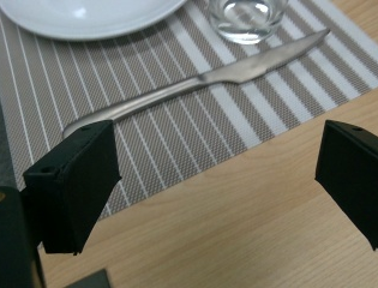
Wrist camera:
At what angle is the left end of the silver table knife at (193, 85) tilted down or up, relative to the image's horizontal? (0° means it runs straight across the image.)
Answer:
Down by 18 degrees
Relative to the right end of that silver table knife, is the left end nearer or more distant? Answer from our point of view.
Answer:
Nearer
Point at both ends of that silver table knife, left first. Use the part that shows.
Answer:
(60, 129) and (331, 40)
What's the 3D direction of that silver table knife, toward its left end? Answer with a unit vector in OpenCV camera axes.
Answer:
[-0.94, 0.34, -0.09]
